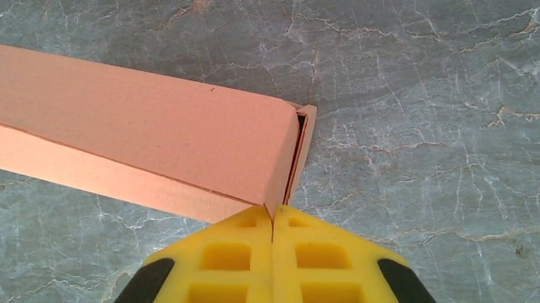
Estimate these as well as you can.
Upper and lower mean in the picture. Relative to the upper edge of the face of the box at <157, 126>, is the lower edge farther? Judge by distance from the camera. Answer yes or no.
No.

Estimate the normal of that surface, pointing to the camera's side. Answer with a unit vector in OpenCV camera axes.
(-0.02, -0.58, -0.82)

